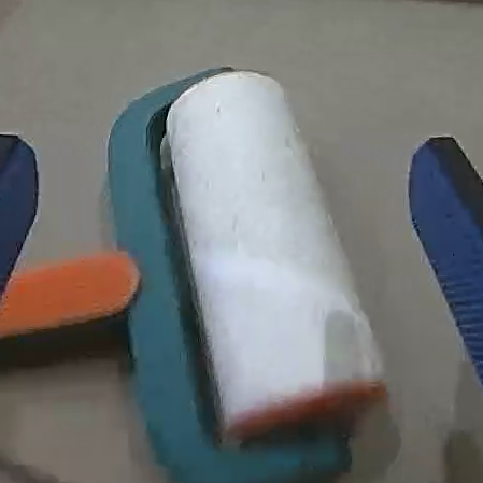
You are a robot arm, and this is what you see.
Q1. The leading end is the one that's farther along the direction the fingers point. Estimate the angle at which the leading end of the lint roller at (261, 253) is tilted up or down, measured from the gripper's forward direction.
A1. 26° up.

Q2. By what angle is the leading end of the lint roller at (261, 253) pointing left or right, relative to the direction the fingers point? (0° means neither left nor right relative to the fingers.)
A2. 10° left.

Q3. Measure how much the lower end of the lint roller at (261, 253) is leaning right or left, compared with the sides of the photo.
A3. 12° right.

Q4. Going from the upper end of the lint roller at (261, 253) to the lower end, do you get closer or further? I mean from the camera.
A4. Closer.

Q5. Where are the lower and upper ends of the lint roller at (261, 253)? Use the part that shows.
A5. (300, 430) and (223, 73)

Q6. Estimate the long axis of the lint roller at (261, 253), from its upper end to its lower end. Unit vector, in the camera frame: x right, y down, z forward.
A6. [0.17, 0.88, -0.44]

